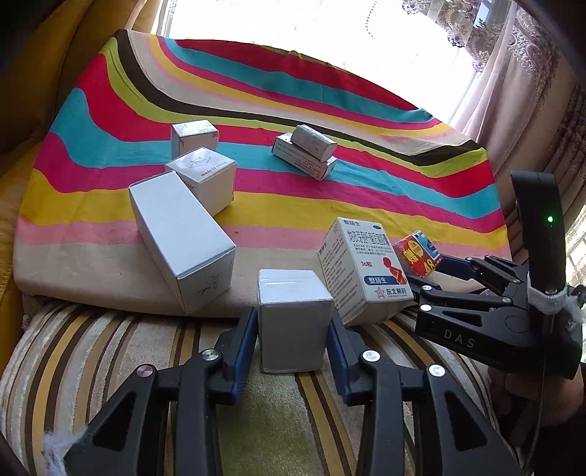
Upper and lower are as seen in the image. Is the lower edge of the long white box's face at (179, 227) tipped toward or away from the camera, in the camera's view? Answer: Toward
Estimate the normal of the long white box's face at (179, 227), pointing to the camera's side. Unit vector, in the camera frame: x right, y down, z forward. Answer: [0.27, -0.65, -0.71]
